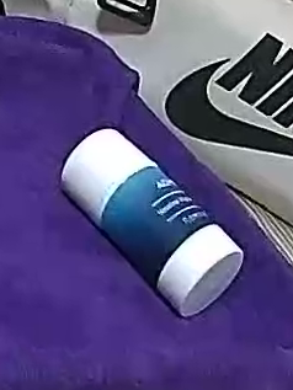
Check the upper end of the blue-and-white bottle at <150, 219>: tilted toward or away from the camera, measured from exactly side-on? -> Away
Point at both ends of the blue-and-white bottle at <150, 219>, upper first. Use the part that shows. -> <74, 146> and <221, 297>
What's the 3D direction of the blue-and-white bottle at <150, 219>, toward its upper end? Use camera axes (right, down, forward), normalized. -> [-0.66, -0.63, 0.41]
